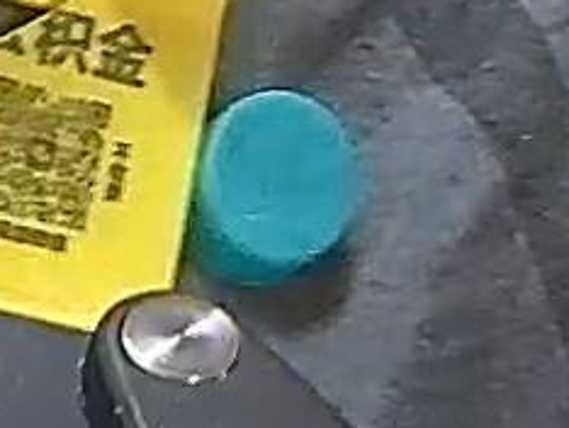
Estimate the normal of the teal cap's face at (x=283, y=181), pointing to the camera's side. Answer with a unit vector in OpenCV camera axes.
[0.49, -0.27, -0.83]
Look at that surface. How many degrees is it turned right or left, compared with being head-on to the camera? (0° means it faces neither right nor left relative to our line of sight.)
31 deg right.
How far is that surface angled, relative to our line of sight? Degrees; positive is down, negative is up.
-20
